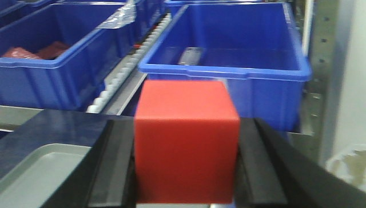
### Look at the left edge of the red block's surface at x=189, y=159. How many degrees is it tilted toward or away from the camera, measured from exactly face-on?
toward the camera by 8°

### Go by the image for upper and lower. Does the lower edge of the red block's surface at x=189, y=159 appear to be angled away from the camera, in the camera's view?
yes

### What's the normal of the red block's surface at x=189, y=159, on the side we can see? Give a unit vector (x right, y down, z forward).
[0.08, 0.56, -0.82]

